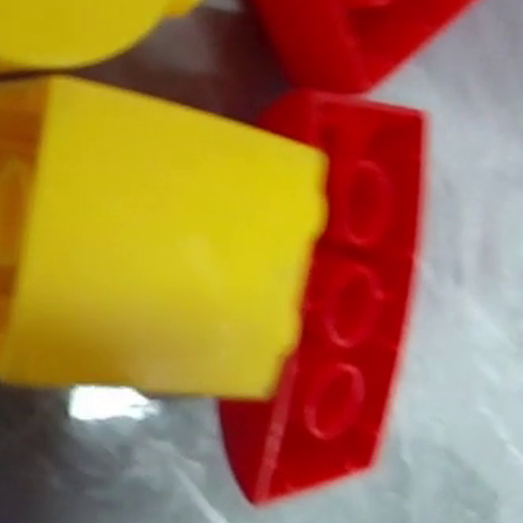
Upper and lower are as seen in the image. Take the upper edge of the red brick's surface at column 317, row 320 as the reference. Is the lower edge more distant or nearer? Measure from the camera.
more distant

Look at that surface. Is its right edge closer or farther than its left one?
farther

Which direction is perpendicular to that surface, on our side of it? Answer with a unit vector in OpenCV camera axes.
[0.60, 0.23, -0.76]

